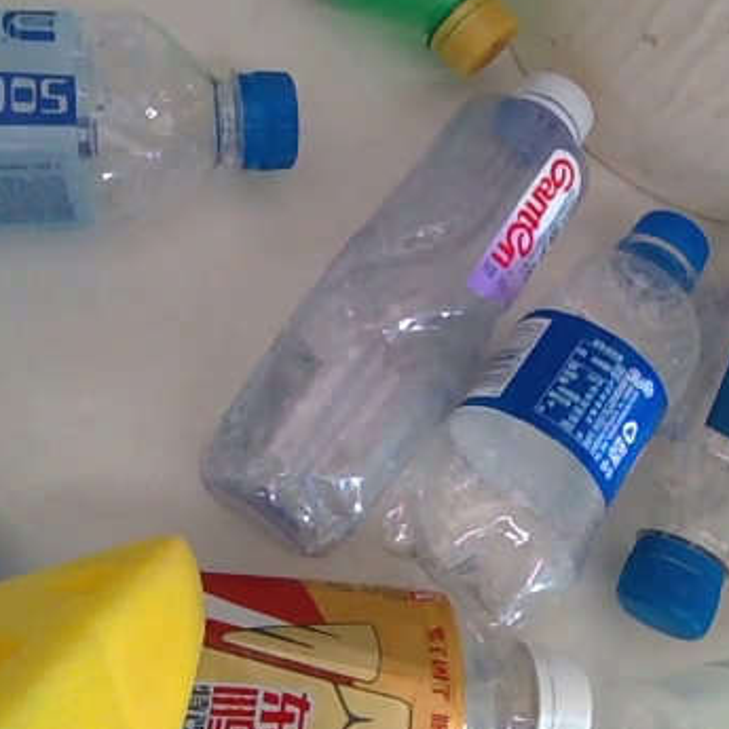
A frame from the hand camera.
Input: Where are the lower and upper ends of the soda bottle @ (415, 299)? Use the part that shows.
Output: (250, 522) and (573, 85)
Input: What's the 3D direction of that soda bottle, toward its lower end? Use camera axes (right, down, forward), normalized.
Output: (-0.57, 0.78, -0.26)
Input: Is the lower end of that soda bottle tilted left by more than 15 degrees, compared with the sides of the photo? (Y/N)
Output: Y
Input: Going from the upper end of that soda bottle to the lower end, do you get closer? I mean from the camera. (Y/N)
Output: Y
